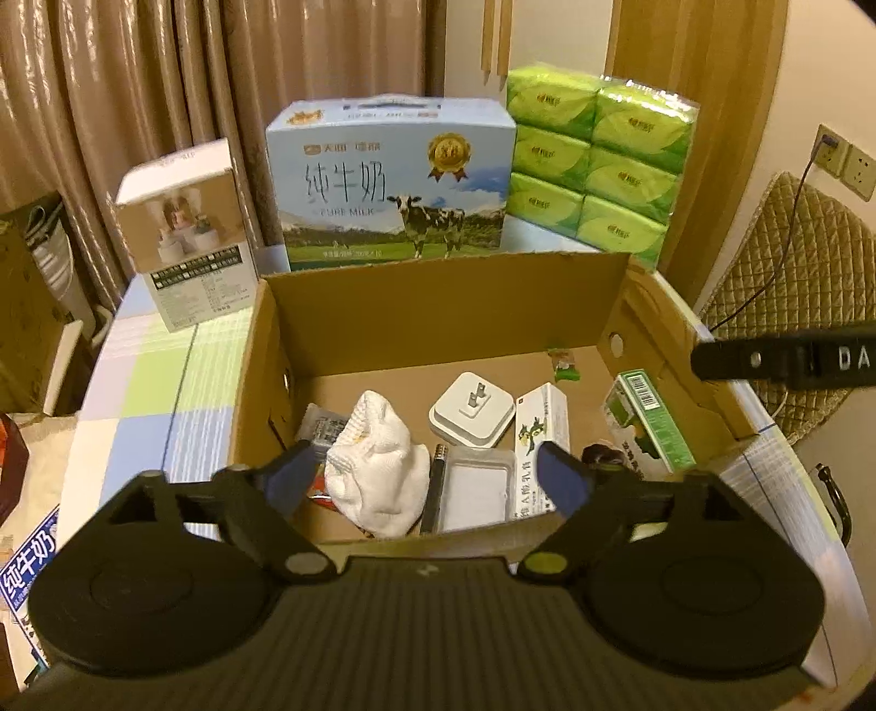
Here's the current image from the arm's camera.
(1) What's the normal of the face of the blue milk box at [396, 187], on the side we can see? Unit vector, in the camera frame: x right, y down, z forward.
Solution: [0.05, 0.73, -0.68]
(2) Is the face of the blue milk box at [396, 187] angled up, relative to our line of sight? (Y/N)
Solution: N
